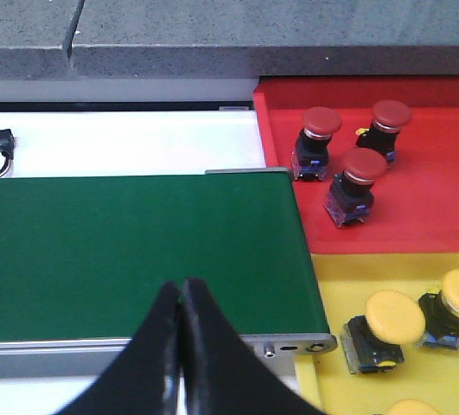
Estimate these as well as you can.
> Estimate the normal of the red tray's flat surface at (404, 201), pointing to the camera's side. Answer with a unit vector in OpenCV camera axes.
x=0.07, y=-0.63, z=-0.78
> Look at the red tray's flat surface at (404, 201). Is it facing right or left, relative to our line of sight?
Right.
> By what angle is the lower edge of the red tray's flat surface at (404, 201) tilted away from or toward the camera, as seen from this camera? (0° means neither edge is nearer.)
43 degrees toward.
